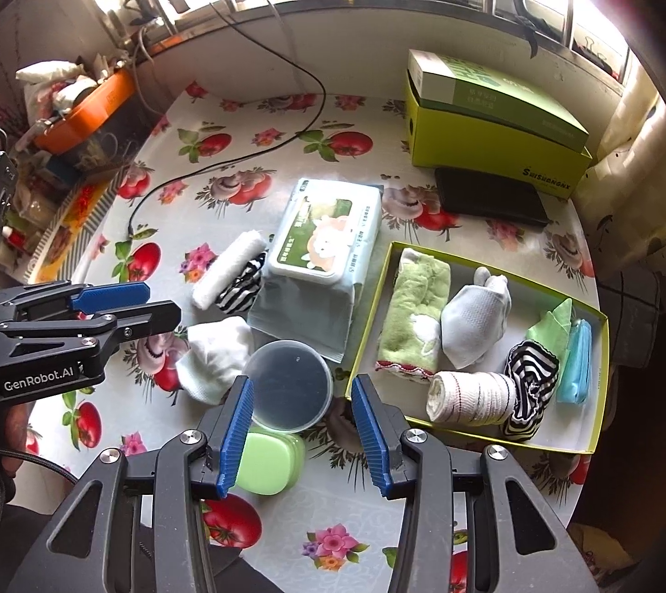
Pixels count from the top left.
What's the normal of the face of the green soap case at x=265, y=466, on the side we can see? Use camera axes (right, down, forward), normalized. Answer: [-0.05, -0.39, -0.92]
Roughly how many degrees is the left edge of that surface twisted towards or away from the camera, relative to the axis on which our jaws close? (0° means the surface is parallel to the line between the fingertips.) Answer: 9 deg away.
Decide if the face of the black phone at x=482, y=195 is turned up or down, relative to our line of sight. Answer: Up.
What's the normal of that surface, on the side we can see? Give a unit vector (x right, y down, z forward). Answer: [-0.11, -0.38, -0.92]
